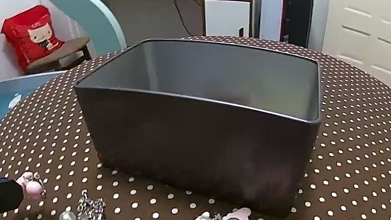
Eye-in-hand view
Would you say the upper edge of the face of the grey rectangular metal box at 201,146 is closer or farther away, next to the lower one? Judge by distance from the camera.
closer
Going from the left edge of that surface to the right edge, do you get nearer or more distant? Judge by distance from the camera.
nearer
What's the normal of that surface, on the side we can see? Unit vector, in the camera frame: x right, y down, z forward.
[-0.38, 0.50, -0.78]
